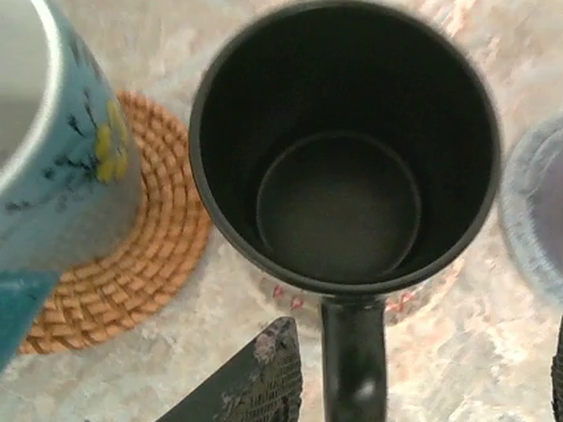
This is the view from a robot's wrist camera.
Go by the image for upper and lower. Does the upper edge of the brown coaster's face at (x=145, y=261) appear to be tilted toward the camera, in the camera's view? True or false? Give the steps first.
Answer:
Normal (right, down, forward): [-0.07, -0.24, -0.97]
Result: False
